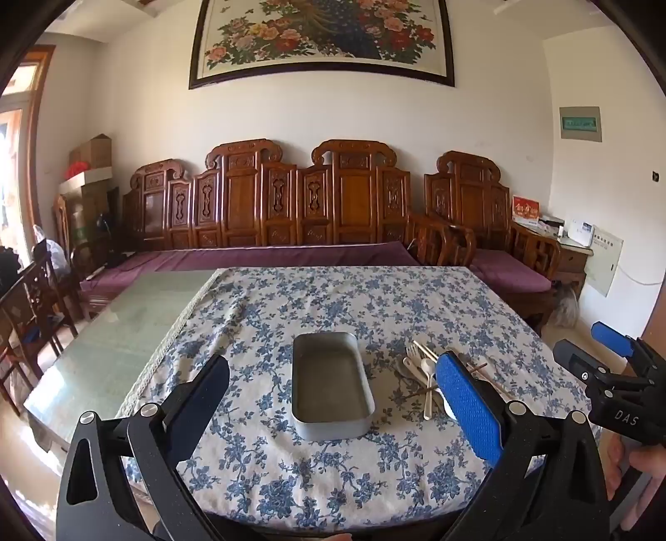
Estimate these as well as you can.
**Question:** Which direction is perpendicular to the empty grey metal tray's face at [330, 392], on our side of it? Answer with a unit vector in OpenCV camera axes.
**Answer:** x=0.01, y=-0.91, z=-0.41

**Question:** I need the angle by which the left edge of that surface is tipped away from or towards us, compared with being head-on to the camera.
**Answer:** 1° towards us.

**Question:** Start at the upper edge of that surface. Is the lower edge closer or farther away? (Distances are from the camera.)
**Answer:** Closer.

